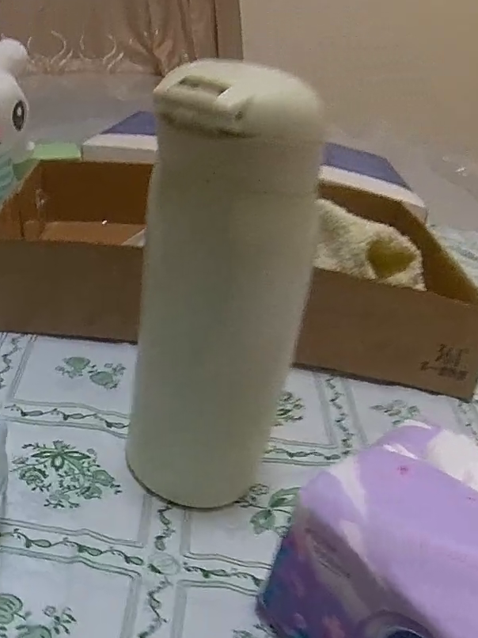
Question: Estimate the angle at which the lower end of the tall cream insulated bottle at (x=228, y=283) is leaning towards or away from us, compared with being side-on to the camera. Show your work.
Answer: Ends: lower (x=181, y=504); upper (x=248, y=63)
Axis, upper to lower (right, down, forward): (-0.21, 0.87, 0.44)
Result: away by 27°

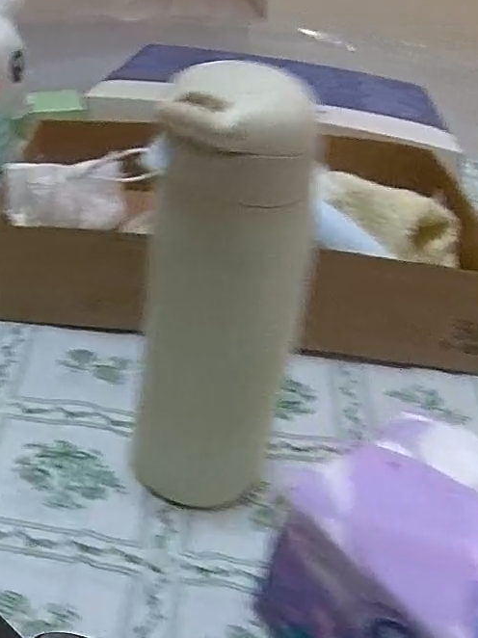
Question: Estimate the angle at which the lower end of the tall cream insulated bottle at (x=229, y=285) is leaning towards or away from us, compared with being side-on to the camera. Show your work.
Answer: Ends: lower (x=184, y=505); upper (x=249, y=62)
Axis, upper to lower (right, down, forward): (-0.18, 0.84, 0.51)
Result: away by 31°

